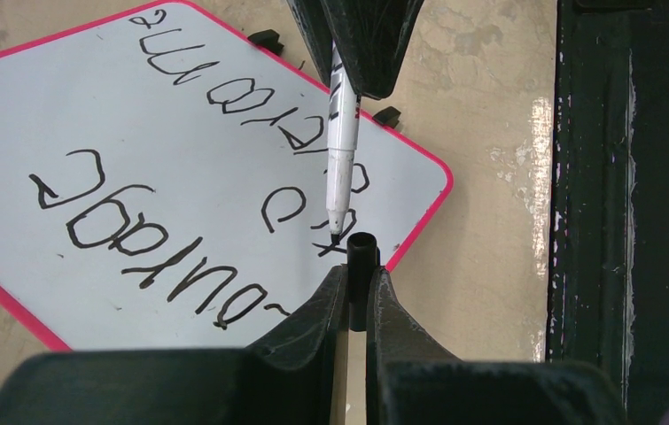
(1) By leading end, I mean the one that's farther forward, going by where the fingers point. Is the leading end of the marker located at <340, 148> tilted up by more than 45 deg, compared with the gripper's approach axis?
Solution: Yes.
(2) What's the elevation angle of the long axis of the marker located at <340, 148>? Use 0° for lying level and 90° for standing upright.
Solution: 22 deg.
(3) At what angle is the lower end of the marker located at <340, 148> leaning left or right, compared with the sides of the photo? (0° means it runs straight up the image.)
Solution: 2 deg left.
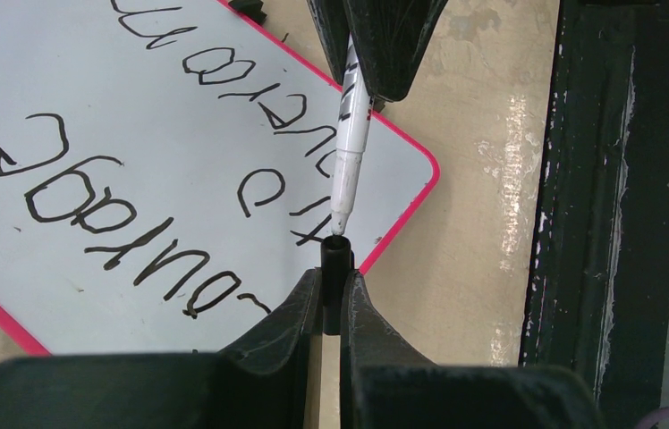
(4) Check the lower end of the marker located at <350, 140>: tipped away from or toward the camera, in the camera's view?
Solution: Away.
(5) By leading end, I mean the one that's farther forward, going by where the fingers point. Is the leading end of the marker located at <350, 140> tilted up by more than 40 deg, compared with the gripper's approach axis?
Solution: Yes.
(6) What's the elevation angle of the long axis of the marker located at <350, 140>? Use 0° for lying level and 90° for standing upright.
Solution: 25 deg.
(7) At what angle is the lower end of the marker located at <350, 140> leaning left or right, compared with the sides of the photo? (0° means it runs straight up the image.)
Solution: 6 deg left.
